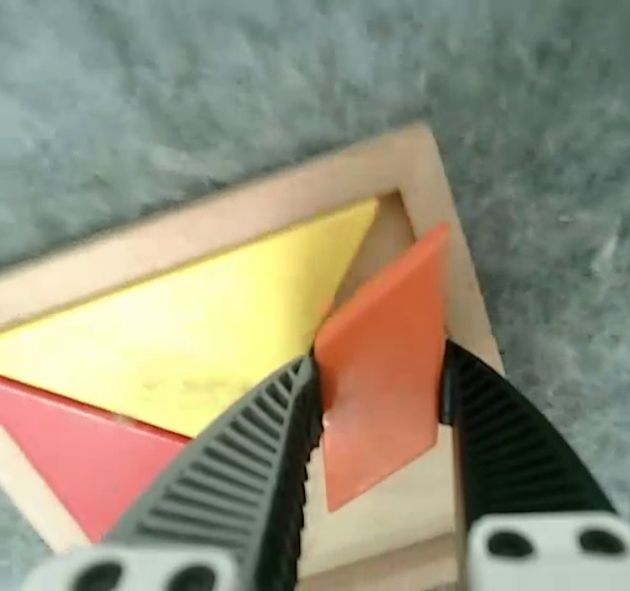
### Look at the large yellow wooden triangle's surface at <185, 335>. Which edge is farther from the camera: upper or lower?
Lower

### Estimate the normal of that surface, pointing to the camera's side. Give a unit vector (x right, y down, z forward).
[-0.03, 0.36, -0.93]

